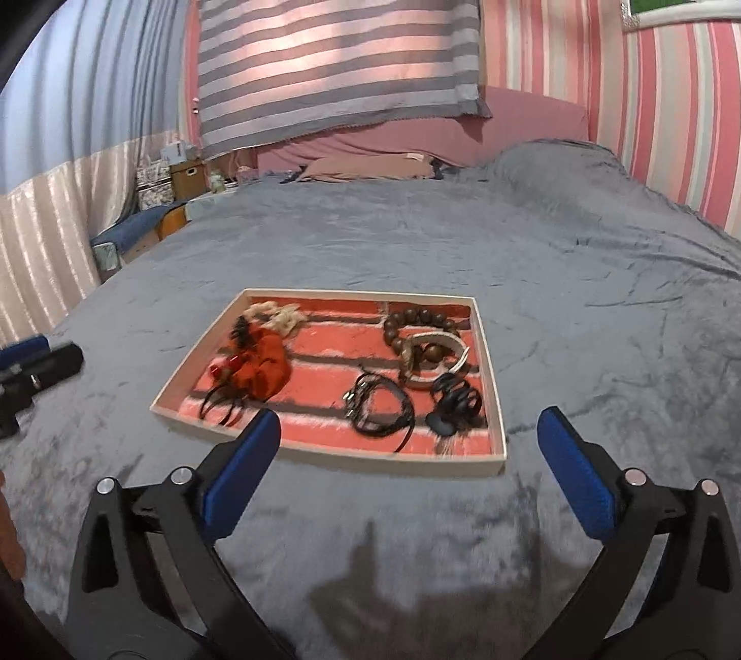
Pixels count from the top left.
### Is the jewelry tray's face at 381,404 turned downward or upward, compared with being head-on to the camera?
up

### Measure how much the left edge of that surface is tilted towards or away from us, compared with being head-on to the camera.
3° away

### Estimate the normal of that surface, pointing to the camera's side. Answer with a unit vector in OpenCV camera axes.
x=-0.05, y=-0.80, z=-0.59

